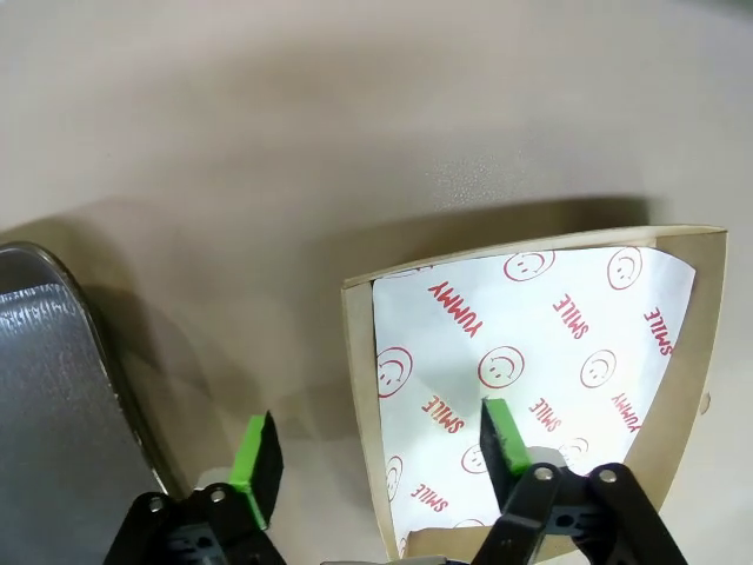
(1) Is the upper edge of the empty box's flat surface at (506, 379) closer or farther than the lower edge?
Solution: closer
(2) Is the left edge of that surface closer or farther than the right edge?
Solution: closer
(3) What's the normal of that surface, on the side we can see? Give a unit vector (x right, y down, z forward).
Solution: [0.08, 0.32, -0.94]
